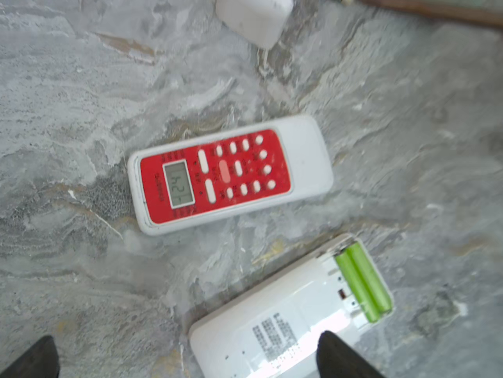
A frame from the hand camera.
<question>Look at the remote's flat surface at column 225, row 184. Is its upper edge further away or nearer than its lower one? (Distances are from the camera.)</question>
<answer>Further away</answer>
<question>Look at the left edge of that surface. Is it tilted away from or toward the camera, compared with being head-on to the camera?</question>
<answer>Toward</answer>
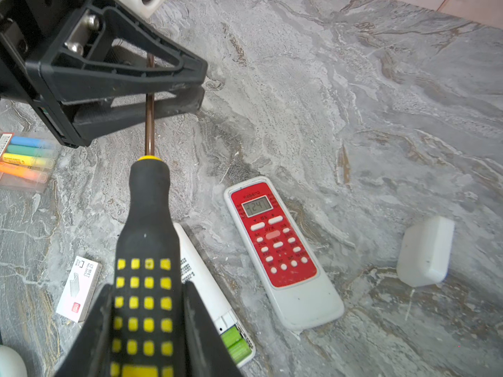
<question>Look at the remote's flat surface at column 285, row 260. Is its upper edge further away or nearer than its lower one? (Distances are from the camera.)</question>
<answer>Further away</answer>
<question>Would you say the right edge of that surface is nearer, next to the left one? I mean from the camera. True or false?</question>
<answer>False</answer>
